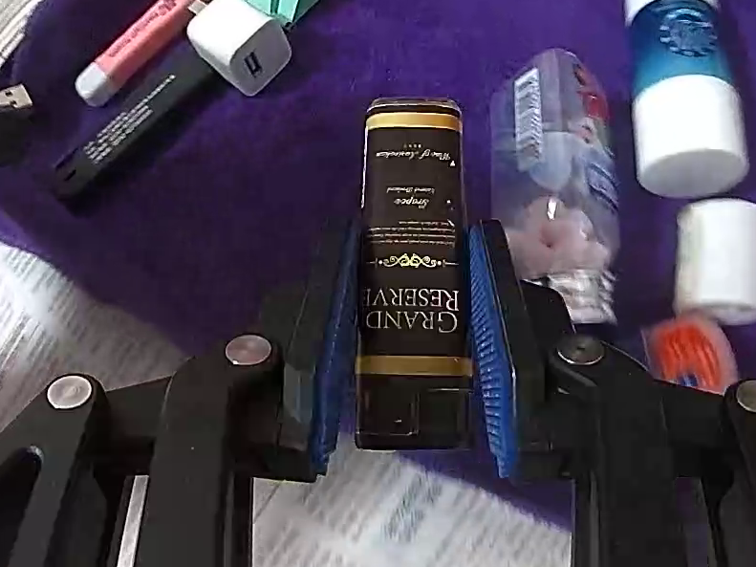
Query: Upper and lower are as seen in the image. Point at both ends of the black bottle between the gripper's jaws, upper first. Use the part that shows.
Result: (x=413, y=99) and (x=412, y=450)
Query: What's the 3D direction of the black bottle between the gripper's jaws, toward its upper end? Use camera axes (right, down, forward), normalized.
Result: x=0.03, y=-0.97, z=0.26
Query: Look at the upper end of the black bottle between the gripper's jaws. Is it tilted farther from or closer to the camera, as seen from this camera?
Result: farther
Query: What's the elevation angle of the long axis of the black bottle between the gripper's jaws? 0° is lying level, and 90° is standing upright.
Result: 2°
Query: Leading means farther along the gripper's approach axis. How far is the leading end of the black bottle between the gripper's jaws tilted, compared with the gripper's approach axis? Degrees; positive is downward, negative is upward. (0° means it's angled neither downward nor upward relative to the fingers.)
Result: -41
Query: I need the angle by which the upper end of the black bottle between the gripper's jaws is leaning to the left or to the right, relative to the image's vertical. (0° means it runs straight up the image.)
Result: 0°
